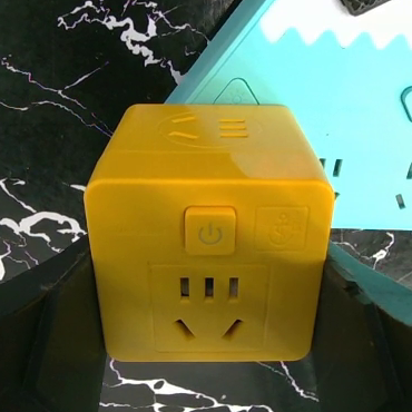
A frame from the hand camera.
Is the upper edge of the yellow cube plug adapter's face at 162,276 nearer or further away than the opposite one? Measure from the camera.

Nearer

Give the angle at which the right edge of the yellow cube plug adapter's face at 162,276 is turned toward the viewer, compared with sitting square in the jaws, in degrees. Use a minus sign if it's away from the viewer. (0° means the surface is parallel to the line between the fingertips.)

-2

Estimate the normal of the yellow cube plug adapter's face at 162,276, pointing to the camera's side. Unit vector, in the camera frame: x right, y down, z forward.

(0.01, 0.46, -0.89)

